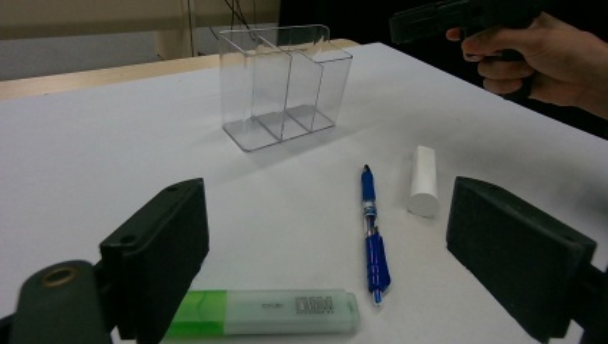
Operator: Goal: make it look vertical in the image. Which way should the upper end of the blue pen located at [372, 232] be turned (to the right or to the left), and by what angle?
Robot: turn it 7 degrees right
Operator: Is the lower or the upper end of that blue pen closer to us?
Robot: lower
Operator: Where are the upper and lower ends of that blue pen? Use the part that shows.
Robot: [364, 165] and [381, 304]
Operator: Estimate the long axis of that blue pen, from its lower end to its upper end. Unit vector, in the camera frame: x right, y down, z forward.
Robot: (0.07, -0.63, 0.77)
